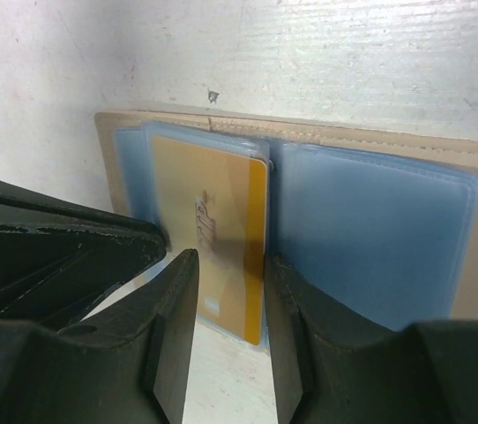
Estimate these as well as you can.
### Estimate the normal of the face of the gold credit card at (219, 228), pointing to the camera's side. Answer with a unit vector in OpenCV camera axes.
[-0.56, 0.33, -0.76]

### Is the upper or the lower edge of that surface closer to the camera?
The upper edge.

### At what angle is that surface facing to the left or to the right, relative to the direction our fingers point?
To the left by 37°.

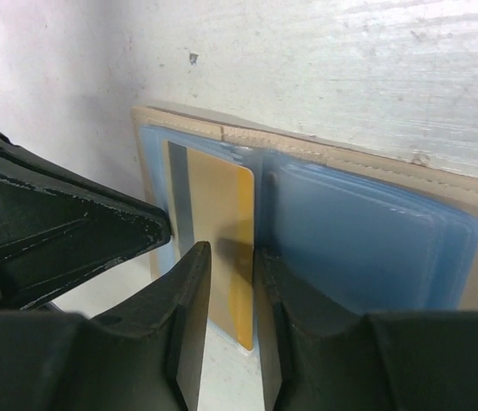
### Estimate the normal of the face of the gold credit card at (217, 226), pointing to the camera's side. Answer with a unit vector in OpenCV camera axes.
[-0.71, 0.27, -0.66]

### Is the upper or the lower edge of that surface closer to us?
The upper edge.

